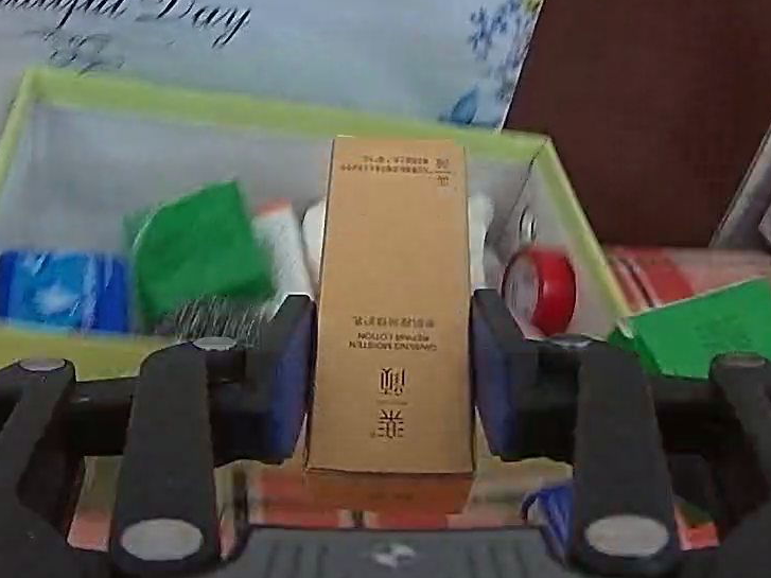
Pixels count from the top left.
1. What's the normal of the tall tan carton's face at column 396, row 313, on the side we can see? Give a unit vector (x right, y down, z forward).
[0.00, -0.46, -0.89]
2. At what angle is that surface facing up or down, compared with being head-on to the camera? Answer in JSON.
{"direction": "up", "degrees": 26}
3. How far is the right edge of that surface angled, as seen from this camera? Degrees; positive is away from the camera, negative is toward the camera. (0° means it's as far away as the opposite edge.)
1
